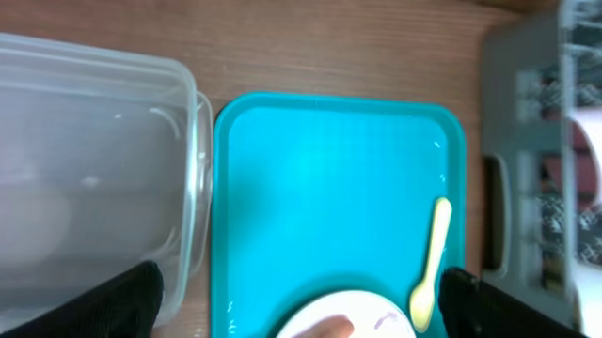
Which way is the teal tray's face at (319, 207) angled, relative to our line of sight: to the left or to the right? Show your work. Normal (right, down, forward): [0.25, 0.00, -0.97]
Result: right
